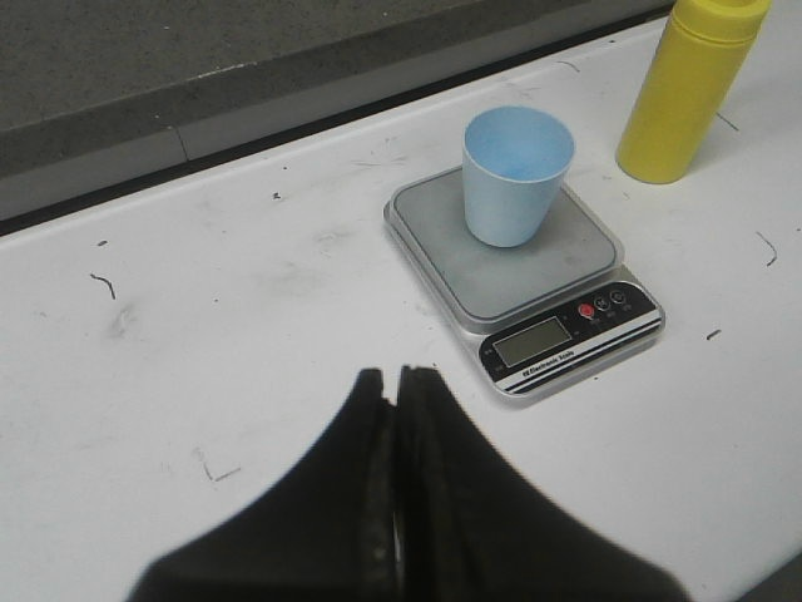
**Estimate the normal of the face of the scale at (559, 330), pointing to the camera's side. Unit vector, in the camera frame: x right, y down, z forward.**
x=0.08, y=-0.49, z=-0.87

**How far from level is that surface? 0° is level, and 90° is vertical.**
6°

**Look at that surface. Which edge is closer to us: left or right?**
the left edge

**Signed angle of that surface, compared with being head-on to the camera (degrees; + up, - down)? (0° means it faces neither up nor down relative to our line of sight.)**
28

